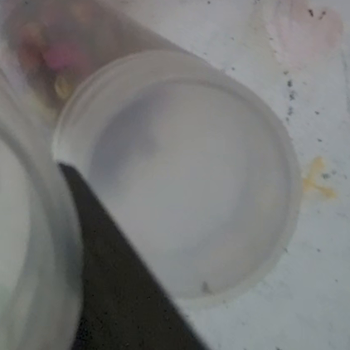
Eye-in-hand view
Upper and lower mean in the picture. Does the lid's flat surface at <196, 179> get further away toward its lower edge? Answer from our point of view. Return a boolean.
True

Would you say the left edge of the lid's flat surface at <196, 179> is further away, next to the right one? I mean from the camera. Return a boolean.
False

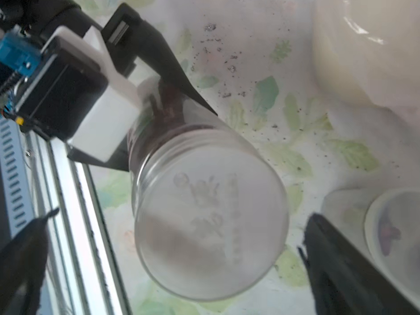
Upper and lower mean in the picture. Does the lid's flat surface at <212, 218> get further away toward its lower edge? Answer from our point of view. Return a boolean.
True

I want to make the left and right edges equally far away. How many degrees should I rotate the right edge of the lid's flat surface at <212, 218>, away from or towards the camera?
Turn it 16 degrees towards the camera.

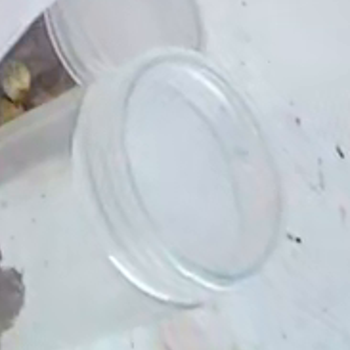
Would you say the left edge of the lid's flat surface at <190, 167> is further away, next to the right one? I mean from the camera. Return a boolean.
False

